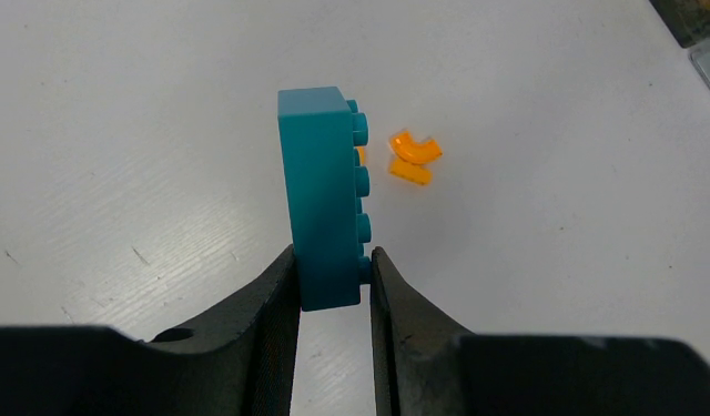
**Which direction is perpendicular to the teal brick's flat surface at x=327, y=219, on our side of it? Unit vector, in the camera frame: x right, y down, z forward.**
[0.17, 0.44, -0.88]

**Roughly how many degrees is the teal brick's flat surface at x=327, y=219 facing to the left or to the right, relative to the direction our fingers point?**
To the right by 11 deg

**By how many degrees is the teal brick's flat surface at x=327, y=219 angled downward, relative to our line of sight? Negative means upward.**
28

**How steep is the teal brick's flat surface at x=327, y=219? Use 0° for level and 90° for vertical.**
29 deg

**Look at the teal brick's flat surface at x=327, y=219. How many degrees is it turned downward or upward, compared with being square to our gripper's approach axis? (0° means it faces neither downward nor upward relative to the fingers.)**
Upward by 25 deg

